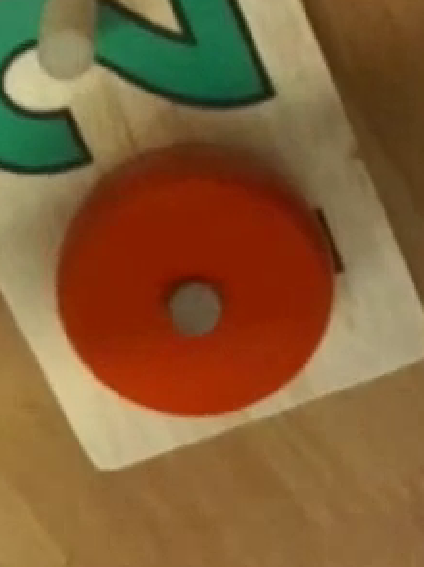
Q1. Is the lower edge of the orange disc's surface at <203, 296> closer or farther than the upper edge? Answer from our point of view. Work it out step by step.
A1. Normal (right, down, forward): x=-0.03, y=0.46, z=-0.89
Result: farther

